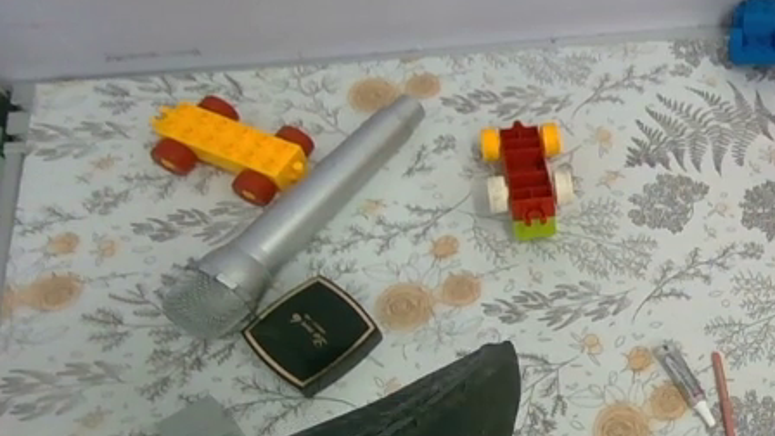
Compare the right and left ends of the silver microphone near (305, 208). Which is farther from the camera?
The right end.
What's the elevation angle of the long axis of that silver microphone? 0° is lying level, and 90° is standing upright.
6 degrees.
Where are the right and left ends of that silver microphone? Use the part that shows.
(417, 102) and (179, 326)
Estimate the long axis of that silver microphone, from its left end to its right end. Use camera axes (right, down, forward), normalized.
x=0.59, y=-0.67, z=0.45
